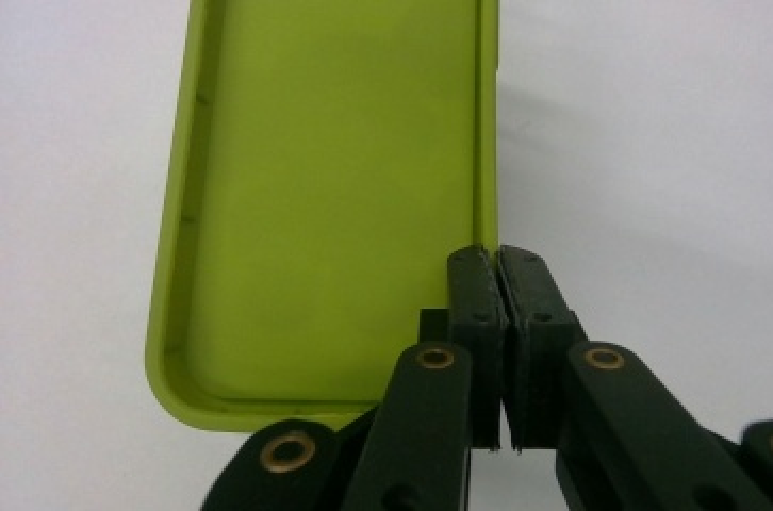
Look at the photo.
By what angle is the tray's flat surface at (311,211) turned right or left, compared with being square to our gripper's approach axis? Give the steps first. Normal (right, down, forward): (-0.12, -0.08, -0.99)
Fingers: (0.13, -0.31, 0.94)
Result: 0°.
